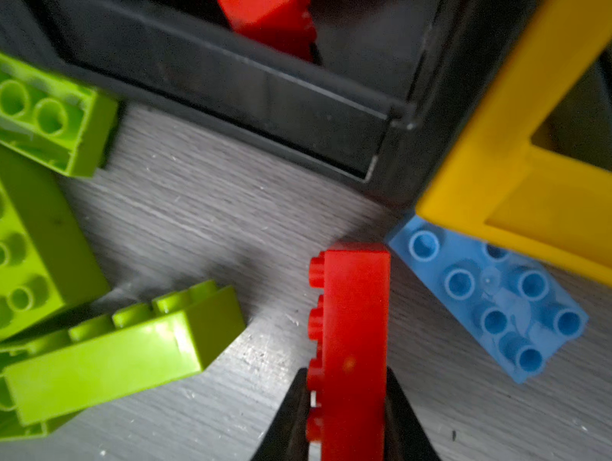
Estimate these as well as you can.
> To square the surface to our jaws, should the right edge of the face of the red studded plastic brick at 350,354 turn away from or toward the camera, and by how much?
turn it away from the camera by 1 deg
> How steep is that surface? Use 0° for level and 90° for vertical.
3 deg
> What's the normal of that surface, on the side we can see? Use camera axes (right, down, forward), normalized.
x=-0.16, y=0.01, z=-0.99
